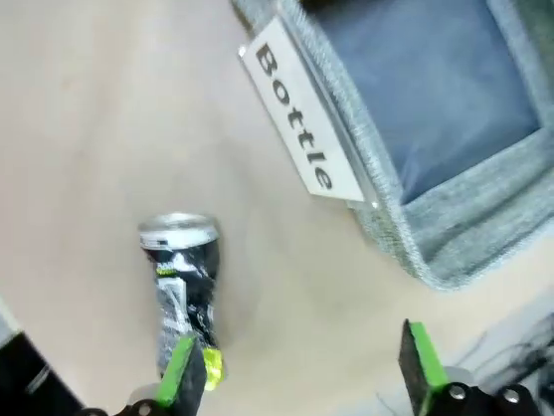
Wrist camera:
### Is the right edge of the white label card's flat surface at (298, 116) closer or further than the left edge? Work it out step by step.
Normal (right, down, forward): (-0.84, 0.49, -0.23)
Result: Closer.

